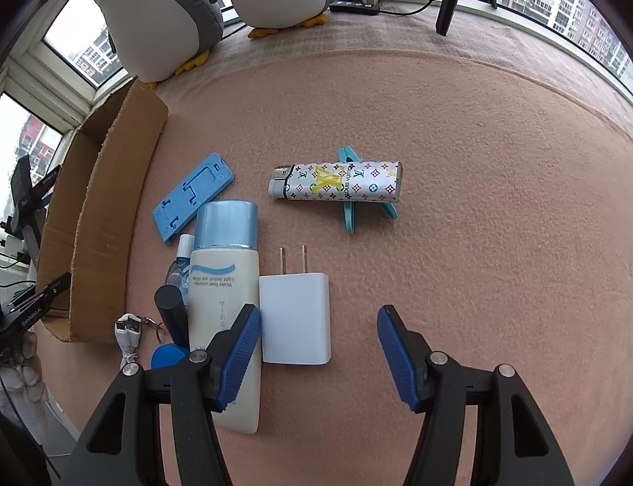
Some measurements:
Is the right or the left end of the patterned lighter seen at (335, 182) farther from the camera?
the left end

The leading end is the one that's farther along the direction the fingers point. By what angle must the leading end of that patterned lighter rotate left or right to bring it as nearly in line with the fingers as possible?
turn it 60 deg right

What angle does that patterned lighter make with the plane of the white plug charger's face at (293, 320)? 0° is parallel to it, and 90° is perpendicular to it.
16 deg

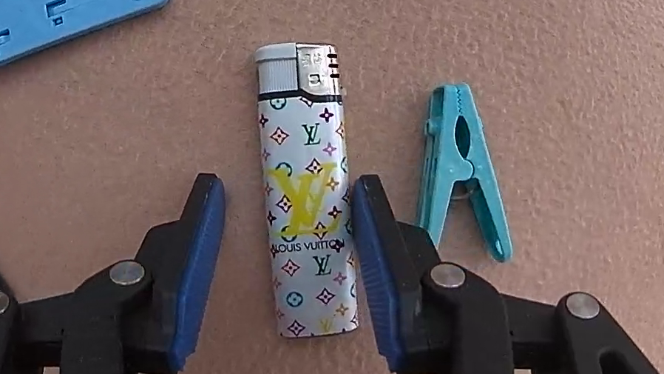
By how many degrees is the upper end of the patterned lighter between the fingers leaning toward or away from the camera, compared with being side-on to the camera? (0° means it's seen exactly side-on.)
9 deg toward the camera

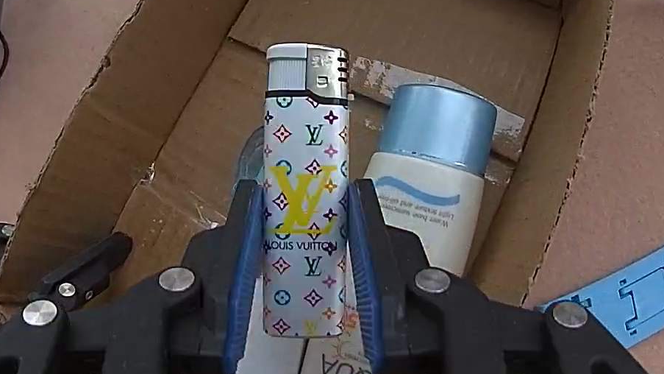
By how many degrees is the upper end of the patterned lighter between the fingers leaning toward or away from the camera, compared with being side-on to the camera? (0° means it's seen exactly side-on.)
3 deg toward the camera

